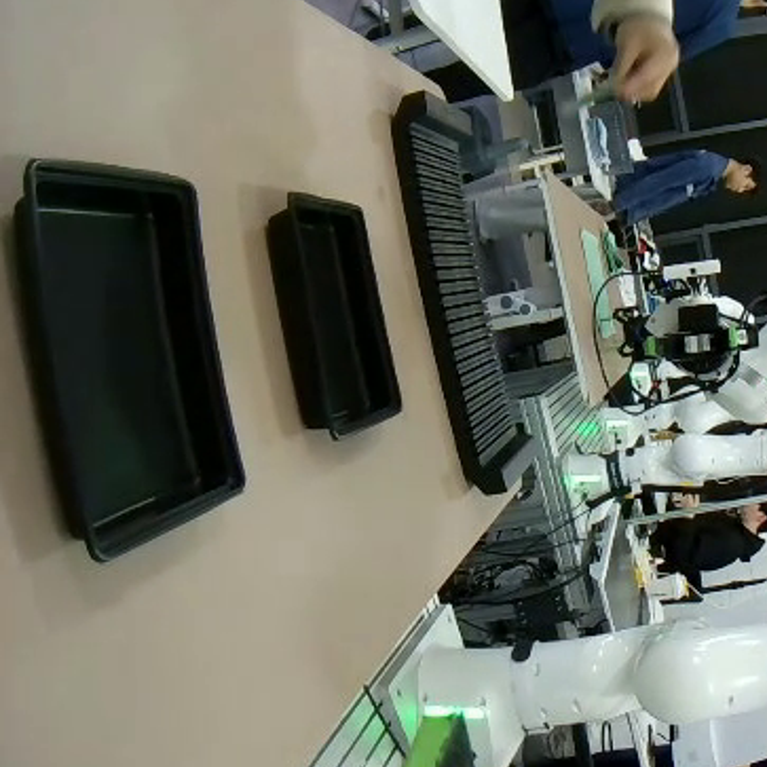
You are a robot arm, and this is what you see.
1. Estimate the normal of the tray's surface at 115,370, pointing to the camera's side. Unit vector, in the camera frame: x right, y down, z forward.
[0.89, -0.18, -0.42]
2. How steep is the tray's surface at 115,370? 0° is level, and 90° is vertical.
1°
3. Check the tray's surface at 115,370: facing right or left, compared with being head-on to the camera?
right
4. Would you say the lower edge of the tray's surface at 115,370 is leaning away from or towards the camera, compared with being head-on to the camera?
towards
